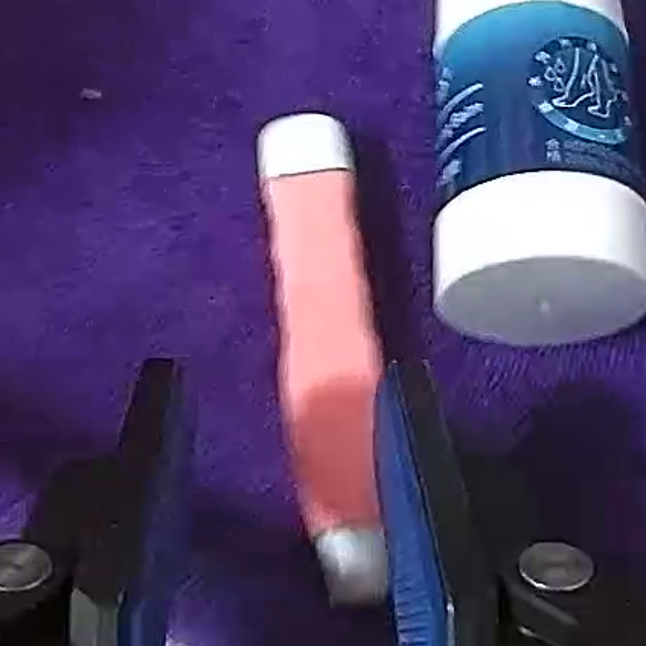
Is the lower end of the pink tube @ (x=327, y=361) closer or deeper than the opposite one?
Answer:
closer
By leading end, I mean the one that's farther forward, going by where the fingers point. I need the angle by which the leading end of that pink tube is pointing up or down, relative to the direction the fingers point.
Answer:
42 deg up
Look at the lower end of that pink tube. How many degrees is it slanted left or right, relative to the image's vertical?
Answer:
6 deg right
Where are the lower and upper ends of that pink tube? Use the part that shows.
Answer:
(x=352, y=605) and (x=301, y=115)
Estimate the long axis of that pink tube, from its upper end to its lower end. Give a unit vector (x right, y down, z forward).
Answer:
[0.10, 0.92, -0.39]
